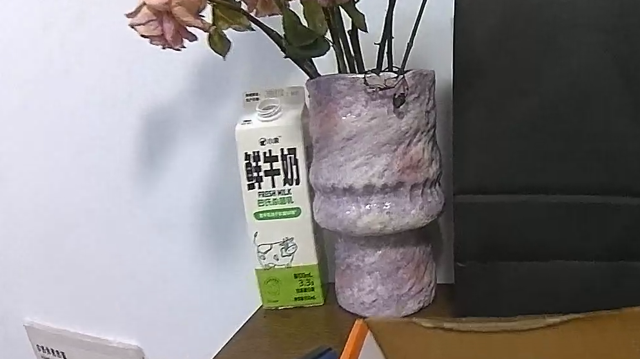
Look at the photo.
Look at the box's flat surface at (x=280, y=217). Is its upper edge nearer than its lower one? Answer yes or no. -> yes
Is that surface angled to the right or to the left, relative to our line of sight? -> to the left
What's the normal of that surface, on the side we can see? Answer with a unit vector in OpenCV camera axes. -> x=-0.13, y=0.18, z=-0.97
